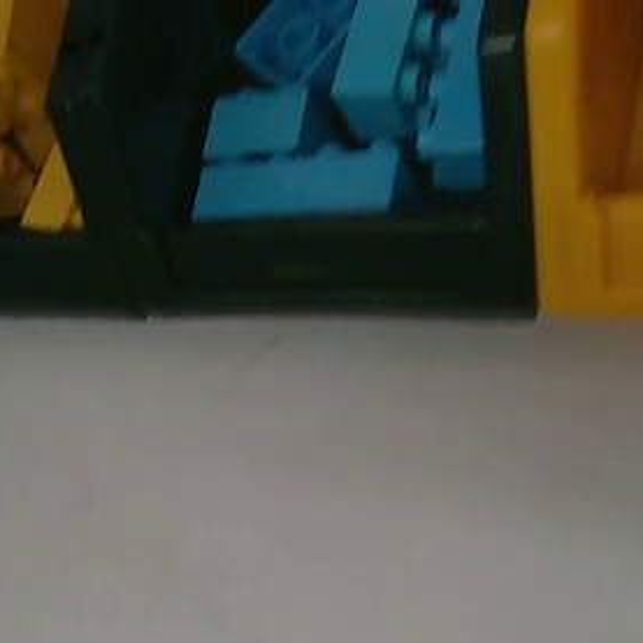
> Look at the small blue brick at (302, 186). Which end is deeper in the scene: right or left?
The left end
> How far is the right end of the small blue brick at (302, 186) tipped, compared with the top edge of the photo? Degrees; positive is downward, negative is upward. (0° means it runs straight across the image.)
-5
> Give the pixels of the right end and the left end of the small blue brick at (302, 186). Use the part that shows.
(414, 177) and (191, 196)
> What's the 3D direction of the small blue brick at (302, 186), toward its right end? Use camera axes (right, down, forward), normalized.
[0.92, -0.01, -0.39]
